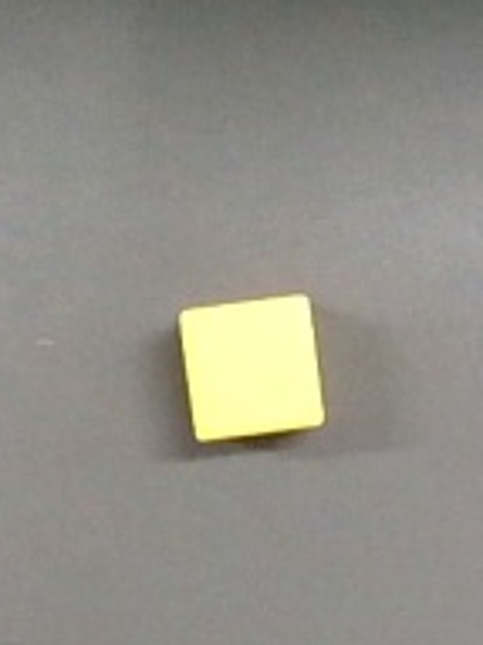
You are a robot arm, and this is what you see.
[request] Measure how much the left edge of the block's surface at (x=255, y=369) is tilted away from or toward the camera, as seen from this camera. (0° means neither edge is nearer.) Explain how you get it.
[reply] Normal (right, down, forward): [0.03, -0.04, -1.00]
Result: Toward by 2 degrees
